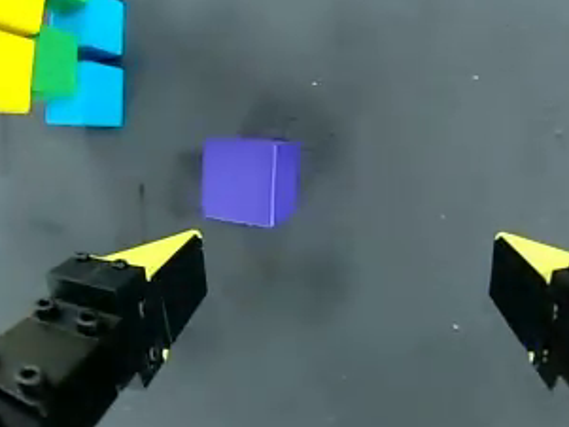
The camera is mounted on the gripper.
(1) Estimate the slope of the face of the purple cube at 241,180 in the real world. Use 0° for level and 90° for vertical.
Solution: 2 degrees
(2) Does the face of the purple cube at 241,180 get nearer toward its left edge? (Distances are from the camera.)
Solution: no
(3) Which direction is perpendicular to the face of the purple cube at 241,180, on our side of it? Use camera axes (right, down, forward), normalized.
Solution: x=-0.28, y=0.21, z=-0.94
